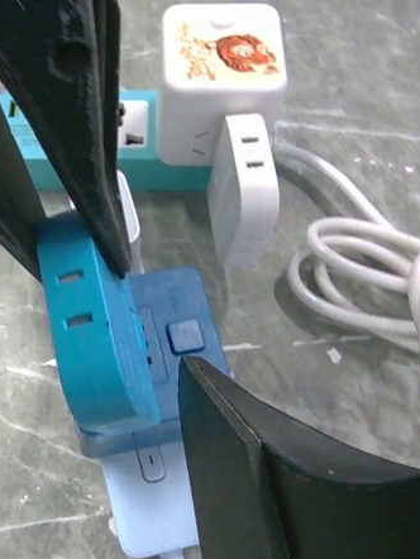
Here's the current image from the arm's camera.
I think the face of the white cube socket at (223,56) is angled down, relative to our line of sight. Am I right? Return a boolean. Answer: False
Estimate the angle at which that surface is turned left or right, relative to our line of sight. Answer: Right by 9 degrees
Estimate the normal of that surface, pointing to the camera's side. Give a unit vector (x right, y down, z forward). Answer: (0.12, -0.41, -0.90)
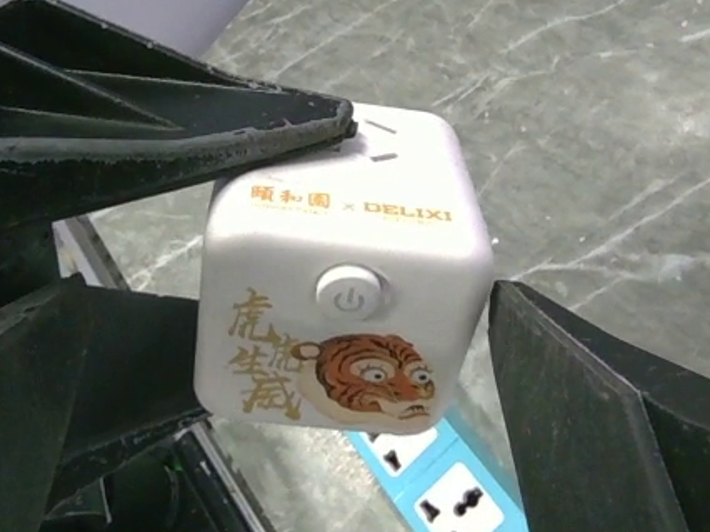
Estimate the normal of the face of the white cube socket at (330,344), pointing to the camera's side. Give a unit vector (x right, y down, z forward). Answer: (0.02, 0.58, -0.82)
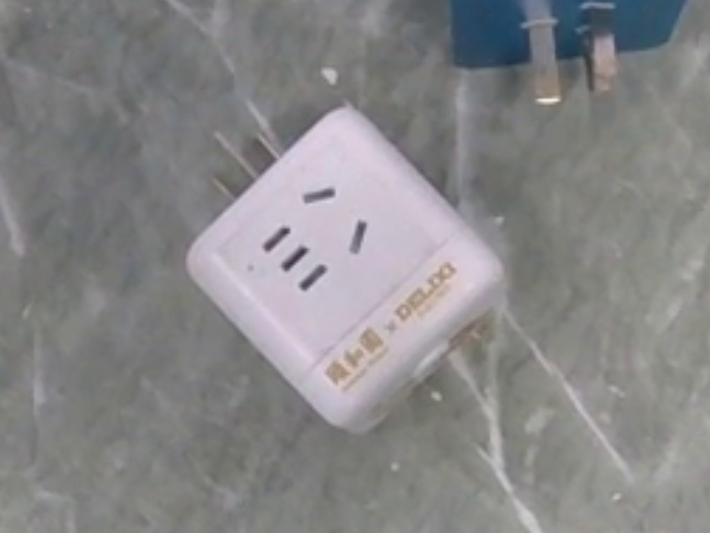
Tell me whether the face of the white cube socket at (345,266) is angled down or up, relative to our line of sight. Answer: Up
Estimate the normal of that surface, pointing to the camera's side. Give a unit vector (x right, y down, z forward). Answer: (-0.10, -0.20, -0.97)
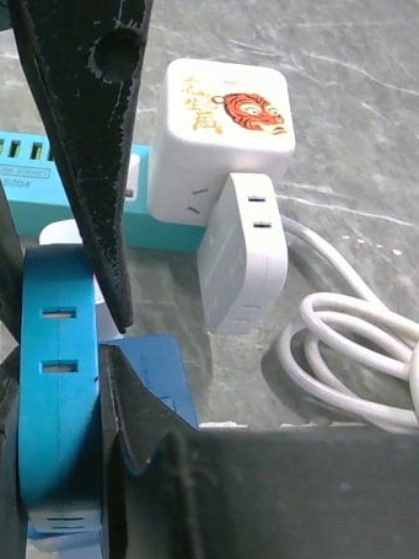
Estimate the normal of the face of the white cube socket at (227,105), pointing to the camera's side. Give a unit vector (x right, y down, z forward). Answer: (0.24, -0.51, -0.82)
